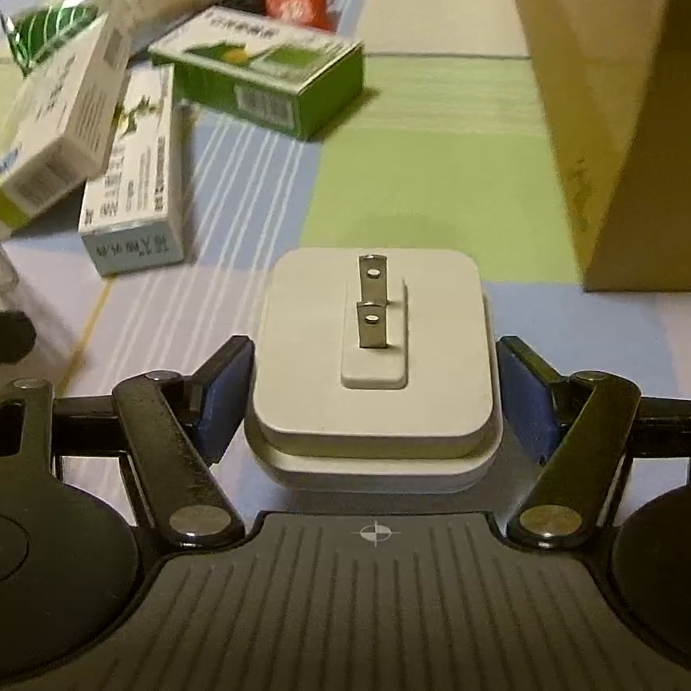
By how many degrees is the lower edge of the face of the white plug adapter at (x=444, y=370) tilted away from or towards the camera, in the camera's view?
29° towards the camera

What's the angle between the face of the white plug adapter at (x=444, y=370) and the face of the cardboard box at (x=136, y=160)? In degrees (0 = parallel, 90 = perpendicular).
2°

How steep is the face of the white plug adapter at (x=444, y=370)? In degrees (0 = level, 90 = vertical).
0°

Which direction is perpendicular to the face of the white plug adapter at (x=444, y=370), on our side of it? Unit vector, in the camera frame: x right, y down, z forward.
x=-0.05, y=-0.52, z=-0.85

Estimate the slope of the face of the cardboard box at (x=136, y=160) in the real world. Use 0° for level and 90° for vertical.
2°

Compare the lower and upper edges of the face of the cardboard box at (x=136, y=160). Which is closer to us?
the lower edge

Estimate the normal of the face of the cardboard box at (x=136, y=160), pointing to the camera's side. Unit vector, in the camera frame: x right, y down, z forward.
x=-0.06, y=-0.55, z=-0.83

